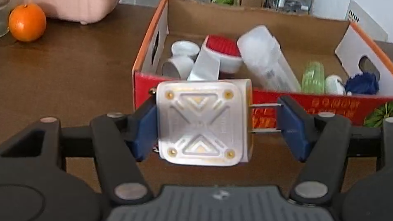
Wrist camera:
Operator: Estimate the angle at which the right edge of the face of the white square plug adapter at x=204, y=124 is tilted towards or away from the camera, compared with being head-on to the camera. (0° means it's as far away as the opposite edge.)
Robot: towards by 6 degrees
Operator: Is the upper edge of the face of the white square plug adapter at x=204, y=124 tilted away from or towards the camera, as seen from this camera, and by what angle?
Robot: towards by 12 degrees
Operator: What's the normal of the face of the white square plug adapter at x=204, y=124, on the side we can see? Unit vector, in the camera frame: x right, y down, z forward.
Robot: x=-0.14, y=0.16, z=-0.98
